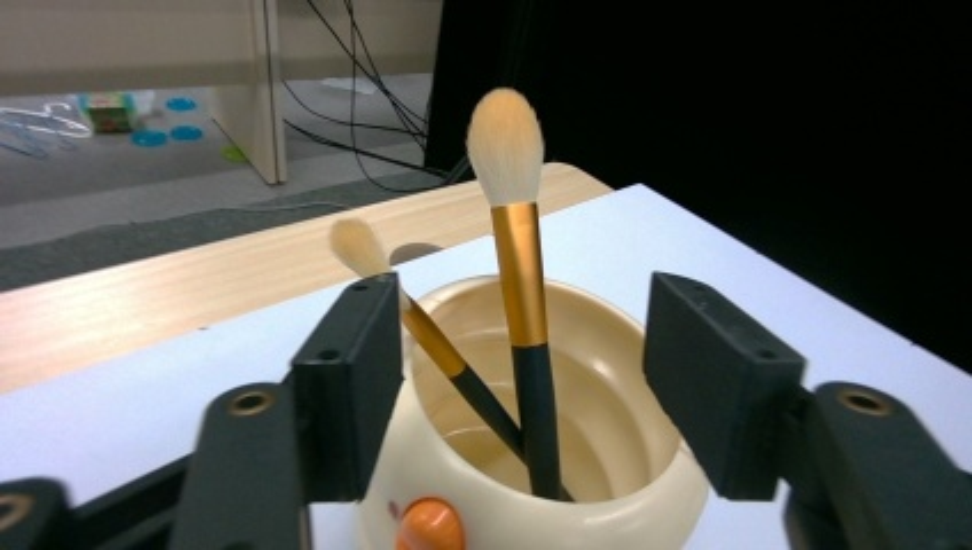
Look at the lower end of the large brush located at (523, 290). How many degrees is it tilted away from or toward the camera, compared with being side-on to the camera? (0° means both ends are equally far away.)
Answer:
8° away from the camera
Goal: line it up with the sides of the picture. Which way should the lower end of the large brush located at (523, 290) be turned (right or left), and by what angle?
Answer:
turn it 6° left
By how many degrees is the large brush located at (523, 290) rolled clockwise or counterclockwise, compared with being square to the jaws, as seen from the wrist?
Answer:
7° counterclockwise
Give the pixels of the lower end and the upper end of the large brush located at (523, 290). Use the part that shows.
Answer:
(546, 499) and (500, 87)
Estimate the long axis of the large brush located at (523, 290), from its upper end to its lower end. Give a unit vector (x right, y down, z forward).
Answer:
x=0.12, y=0.99, z=0.07
